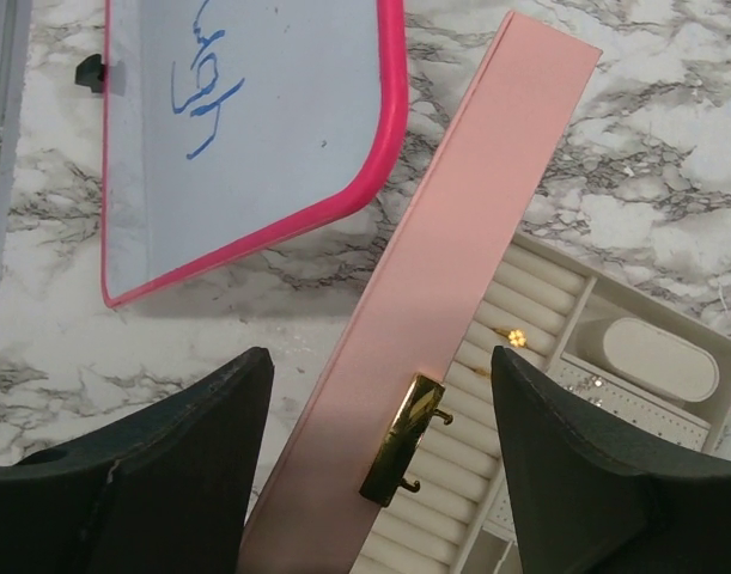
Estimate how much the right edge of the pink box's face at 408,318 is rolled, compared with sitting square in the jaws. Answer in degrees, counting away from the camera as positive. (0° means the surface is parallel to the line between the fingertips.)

5

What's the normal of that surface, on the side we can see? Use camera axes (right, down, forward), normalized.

[0.02, -0.05, -1.00]

